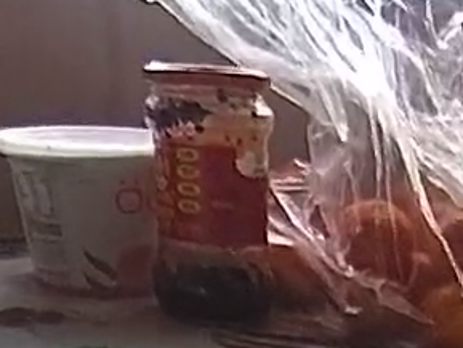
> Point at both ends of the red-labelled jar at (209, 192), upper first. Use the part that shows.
(204, 64) and (210, 321)
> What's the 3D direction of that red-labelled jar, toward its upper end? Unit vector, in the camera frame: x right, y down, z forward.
(0.04, -0.99, -0.13)
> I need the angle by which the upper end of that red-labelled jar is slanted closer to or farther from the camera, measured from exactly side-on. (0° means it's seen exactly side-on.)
9° closer to the camera
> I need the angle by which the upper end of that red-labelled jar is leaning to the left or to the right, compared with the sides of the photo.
1° to the left
